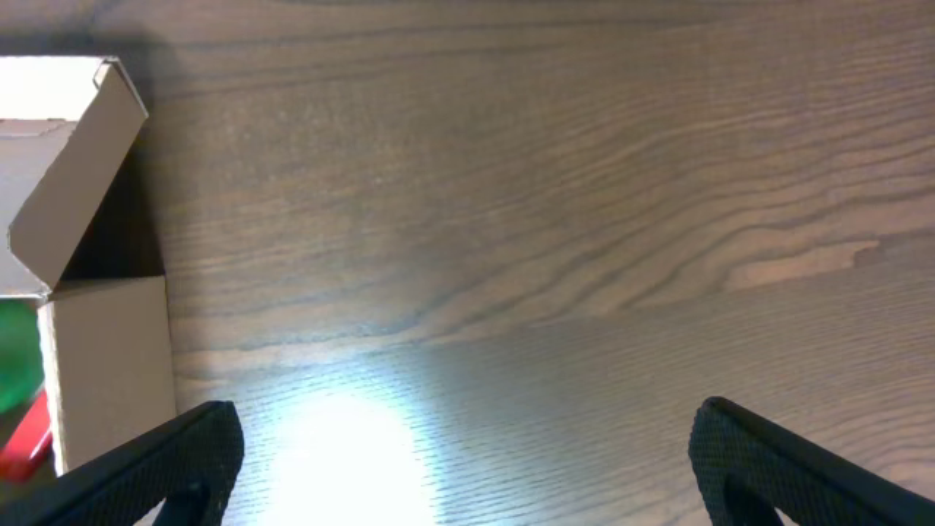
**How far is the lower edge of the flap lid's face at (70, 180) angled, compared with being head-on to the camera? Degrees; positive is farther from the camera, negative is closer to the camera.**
-4

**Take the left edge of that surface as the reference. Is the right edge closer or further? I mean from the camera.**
further

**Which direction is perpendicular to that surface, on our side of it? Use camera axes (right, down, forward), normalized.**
x=0.98, y=-0.02, z=0.19

